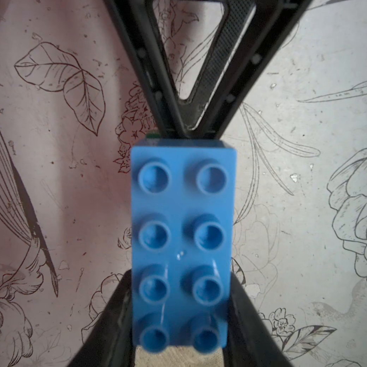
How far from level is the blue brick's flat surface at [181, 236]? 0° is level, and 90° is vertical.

4°

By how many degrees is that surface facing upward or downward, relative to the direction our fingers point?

21° up

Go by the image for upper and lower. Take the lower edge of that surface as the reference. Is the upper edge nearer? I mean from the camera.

yes

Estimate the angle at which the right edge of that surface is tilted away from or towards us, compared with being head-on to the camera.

1° away

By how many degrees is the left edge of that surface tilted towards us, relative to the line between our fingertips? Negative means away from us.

1

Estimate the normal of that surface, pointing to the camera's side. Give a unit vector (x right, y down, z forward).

[0.02, 0.23, -0.97]

